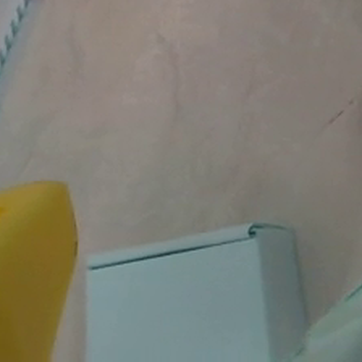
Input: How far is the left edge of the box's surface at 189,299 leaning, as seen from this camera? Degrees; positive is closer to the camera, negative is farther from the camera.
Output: -32
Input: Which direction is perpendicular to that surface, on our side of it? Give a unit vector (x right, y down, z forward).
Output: [-0.54, -0.10, -0.84]
